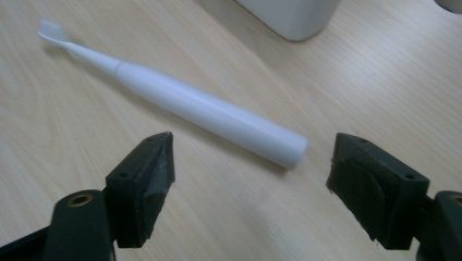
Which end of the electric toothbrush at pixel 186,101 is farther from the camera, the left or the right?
Left.
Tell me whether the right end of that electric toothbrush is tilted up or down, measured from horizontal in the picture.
Down.
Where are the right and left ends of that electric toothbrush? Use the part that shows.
302,157 and 37,30
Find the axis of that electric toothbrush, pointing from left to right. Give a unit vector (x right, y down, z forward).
x=0.89, y=0.43, z=-0.12
